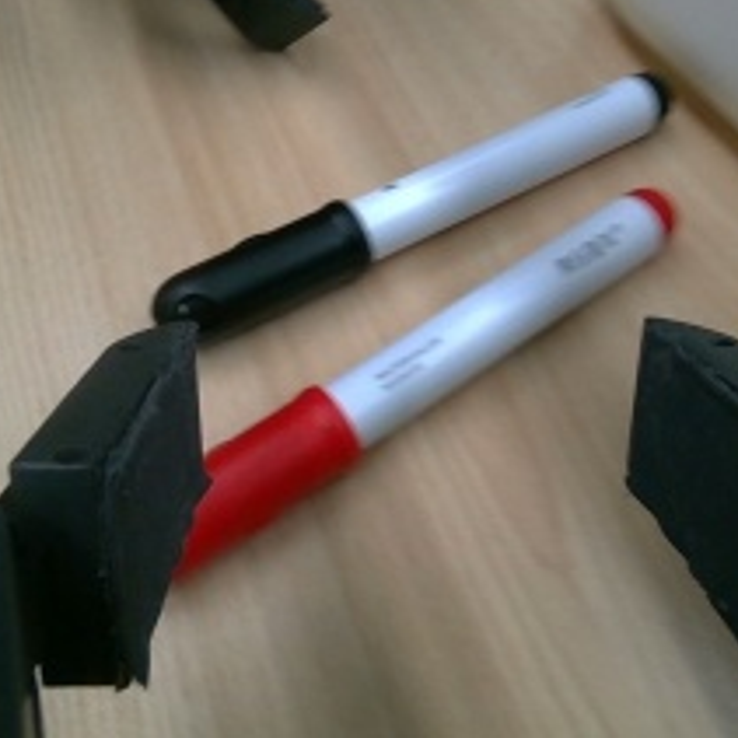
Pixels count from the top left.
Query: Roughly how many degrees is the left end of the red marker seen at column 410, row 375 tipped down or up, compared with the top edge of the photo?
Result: 34° down
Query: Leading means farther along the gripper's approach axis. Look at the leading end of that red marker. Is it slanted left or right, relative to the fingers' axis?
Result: right
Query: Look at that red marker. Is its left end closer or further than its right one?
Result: closer
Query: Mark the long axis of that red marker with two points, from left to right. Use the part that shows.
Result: column 156, row 544 and column 668, row 202
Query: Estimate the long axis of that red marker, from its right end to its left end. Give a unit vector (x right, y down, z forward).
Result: x=-0.81, y=0.53, z=-0.27
